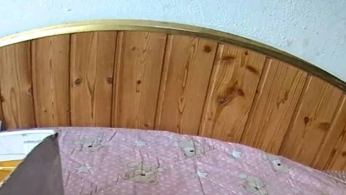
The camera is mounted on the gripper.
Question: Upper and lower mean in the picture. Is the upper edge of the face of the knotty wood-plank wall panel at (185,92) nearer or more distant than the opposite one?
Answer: Nearer.

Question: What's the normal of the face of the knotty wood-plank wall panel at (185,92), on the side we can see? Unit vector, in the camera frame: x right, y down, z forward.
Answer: [-0.04, 0.22, -0.98]

